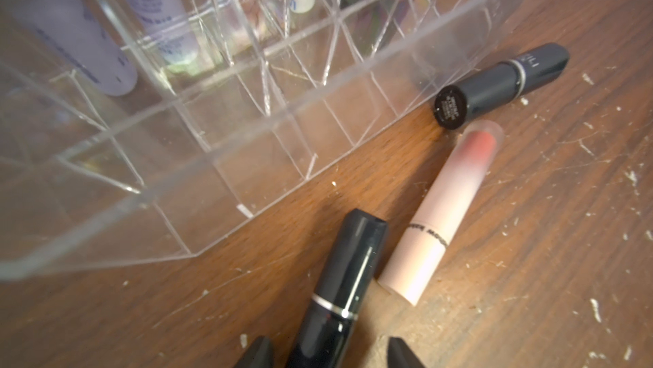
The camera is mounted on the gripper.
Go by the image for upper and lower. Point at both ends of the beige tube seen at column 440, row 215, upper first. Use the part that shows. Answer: column 491, row 121 and column 396, row 296
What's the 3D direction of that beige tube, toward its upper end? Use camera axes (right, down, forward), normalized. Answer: (0.57, -0.75, 0.32)
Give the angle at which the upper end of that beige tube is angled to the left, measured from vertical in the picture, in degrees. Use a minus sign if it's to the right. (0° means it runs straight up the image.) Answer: -28
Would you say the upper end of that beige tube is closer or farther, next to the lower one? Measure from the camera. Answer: Farther.
